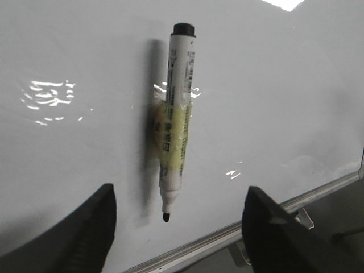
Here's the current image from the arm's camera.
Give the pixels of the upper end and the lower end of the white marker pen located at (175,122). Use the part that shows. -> (182,23) and (167,221)
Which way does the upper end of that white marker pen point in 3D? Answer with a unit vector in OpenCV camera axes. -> (0.08, -0.97, -0.25)
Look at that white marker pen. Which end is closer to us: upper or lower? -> the upper end
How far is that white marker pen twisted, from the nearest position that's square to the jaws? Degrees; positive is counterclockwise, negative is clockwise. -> -2
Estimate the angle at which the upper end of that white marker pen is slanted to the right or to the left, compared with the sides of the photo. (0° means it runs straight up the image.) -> to the right by 4 deg
